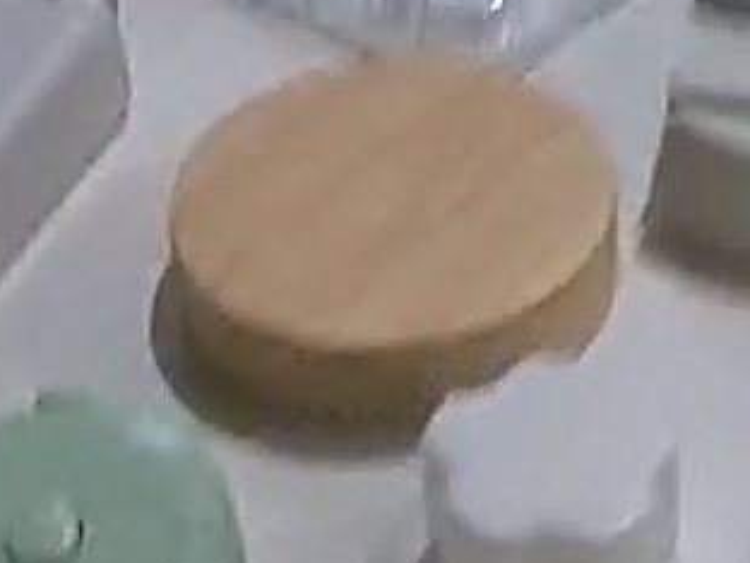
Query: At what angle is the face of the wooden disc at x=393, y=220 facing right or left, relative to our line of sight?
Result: left by 7°
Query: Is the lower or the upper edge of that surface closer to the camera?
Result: lower
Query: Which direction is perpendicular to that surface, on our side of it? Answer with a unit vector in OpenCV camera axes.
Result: (-0.09, -0.74, -0.67)
